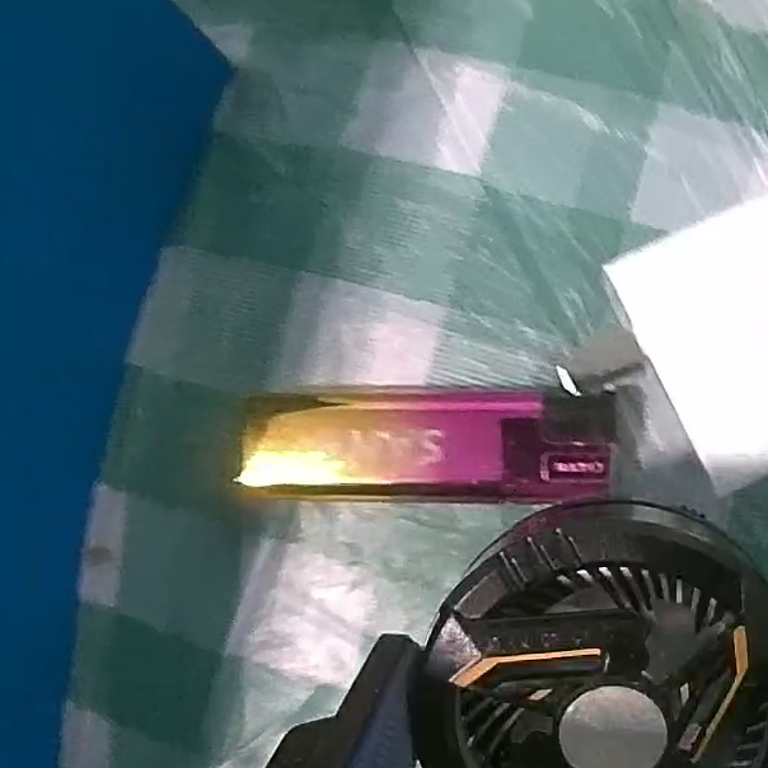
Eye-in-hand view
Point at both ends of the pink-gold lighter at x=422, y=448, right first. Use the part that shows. x=612, y=452 and x=233, y=443
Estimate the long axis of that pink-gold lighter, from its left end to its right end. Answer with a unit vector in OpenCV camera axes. x=0.96, y=0.01, z=-0.28
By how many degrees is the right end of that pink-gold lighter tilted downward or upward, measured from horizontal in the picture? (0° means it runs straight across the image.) 1° downward
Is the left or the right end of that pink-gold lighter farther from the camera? The left end
